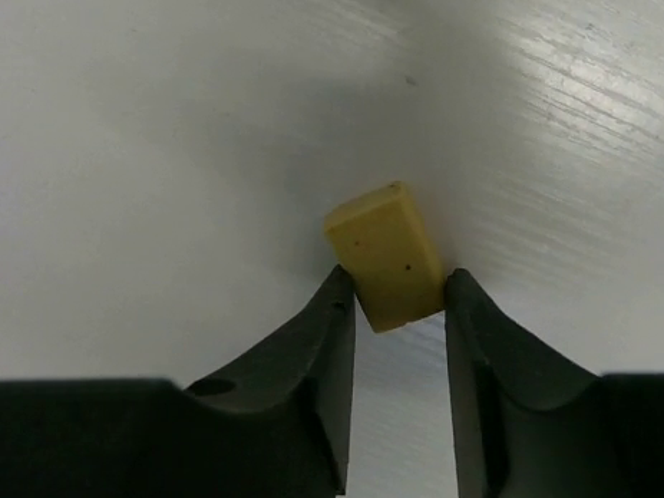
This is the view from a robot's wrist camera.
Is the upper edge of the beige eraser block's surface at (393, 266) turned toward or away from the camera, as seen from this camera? toward
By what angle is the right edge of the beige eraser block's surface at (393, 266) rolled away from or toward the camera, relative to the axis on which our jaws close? 2 degrees toward
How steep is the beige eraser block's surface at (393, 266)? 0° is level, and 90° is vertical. 2 degrees
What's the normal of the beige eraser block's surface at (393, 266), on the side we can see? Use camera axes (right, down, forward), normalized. [-0.15, 0.45, -0.88]
